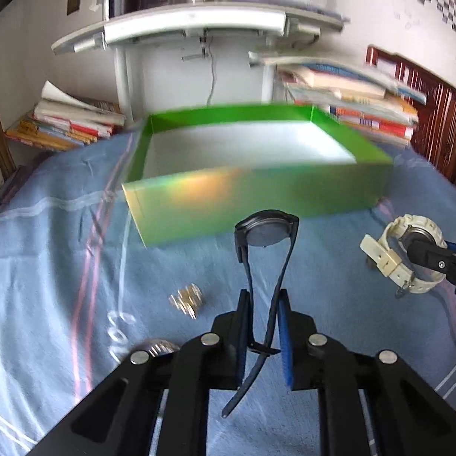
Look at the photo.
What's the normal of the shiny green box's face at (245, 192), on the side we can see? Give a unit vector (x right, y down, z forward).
[0.21, 0.70, -0.68]
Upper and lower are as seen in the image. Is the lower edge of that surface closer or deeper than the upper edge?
deeper
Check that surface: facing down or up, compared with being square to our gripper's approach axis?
down
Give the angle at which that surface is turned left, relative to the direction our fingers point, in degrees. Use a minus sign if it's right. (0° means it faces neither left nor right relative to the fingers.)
-21
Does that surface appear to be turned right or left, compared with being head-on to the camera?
right
